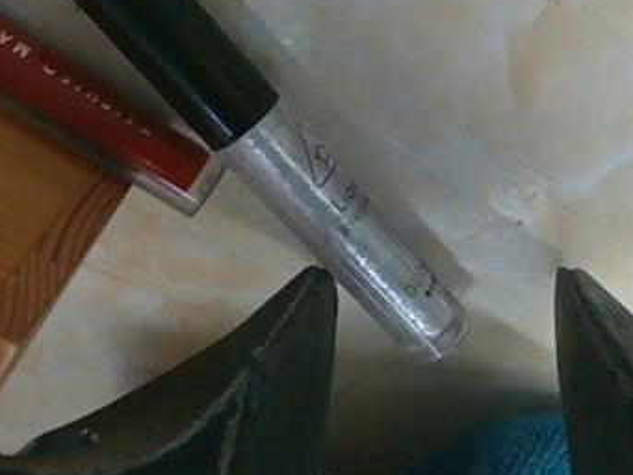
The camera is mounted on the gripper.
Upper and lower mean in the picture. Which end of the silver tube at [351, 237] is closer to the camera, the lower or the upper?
upper
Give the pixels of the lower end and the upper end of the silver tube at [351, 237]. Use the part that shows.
[454, 347] and [248, 127]
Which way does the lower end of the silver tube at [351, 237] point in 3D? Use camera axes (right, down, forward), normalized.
(0.64, 0.66, 0.40)
